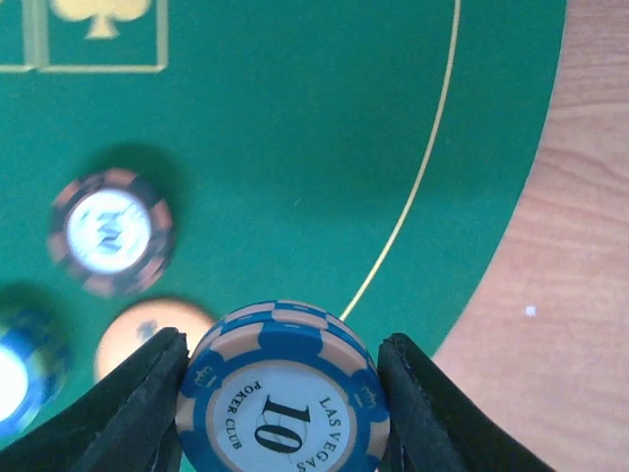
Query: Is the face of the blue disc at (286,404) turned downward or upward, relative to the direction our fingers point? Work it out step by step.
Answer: Normal (right, down, forward): (0.03, 0.23, -0.97)
Fingers: (-0.05, -0.51, 0.86)
Result: up
